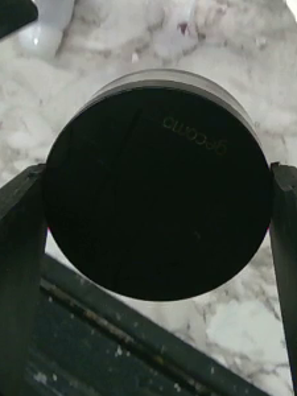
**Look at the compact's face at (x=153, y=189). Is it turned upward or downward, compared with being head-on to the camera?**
Downward.

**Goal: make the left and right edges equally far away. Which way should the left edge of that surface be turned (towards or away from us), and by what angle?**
Turn it 7 degrees towards us.

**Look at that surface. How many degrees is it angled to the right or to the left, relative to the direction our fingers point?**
3 degrees to the left.

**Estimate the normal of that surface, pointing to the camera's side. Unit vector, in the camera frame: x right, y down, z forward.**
(-0.12, 0.39, -0.91)

